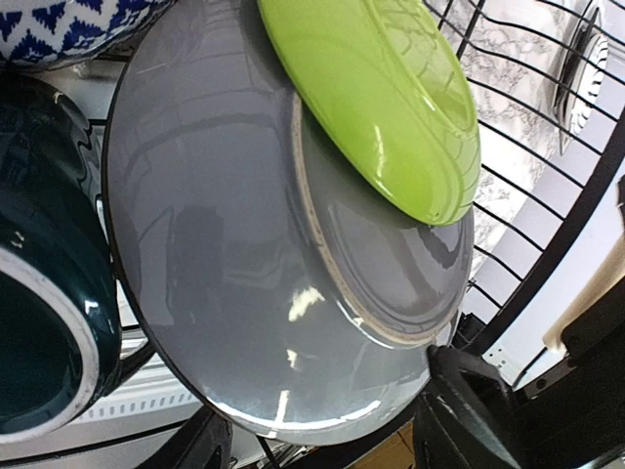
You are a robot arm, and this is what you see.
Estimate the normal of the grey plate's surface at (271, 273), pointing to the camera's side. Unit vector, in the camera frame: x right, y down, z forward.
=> x=0.48, y=0.01, z=-0.87
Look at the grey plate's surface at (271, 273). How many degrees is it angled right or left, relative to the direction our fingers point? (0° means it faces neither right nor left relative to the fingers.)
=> 33° right
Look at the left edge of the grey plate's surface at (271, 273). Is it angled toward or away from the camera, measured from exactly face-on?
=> toward
